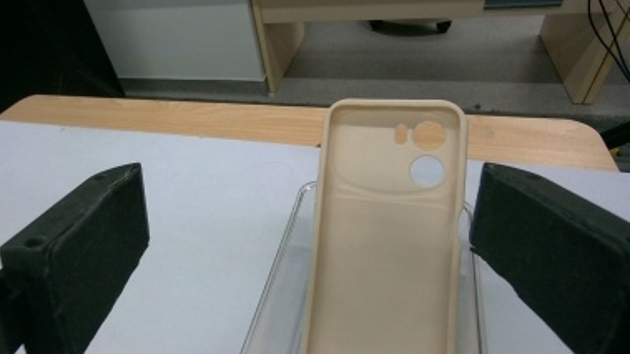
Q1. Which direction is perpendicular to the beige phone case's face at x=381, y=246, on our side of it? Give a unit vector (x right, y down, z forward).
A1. [-0.18, -0.15, -0.97]

